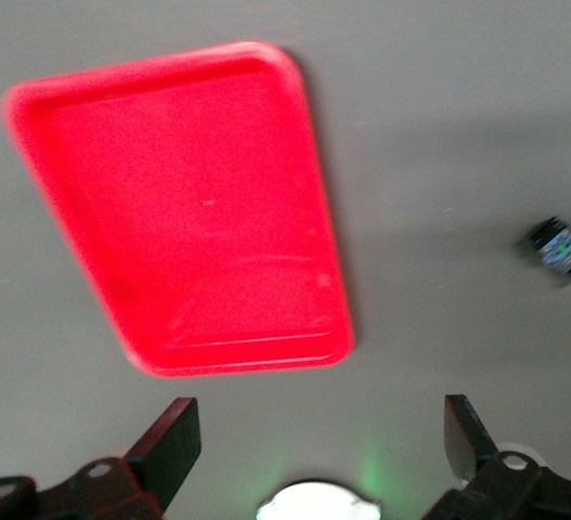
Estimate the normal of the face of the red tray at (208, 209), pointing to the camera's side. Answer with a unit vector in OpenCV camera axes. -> [-0.21, 0.47, -0.86]
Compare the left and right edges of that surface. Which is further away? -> left
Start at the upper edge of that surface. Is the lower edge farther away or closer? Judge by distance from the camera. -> farther away
